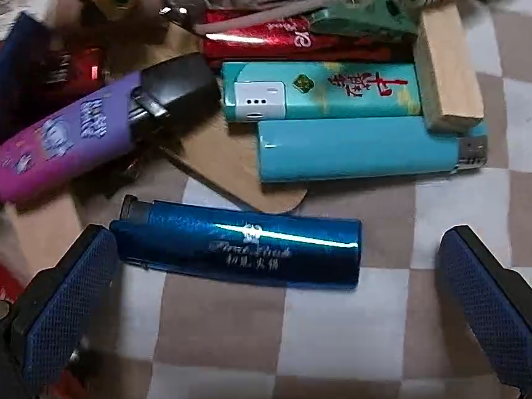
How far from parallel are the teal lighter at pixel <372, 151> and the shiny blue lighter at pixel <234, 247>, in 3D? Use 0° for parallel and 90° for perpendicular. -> 7 degrees
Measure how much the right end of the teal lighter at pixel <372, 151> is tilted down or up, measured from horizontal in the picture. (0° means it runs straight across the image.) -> down by 1 degree
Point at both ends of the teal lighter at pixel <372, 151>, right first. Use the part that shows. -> <487, 152> and <256, 149>
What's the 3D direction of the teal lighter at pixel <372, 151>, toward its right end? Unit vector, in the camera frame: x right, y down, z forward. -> (1.00, 0.02, 0.05)
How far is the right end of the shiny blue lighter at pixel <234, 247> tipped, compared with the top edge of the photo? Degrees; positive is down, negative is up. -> 7
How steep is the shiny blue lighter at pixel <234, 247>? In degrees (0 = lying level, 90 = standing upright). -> 1 degree
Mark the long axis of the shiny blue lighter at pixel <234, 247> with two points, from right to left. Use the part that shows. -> <361, 258> and <109, 227>
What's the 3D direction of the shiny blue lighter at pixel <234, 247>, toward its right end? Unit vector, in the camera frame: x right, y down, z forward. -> (0.99, 0.10, -0.03)
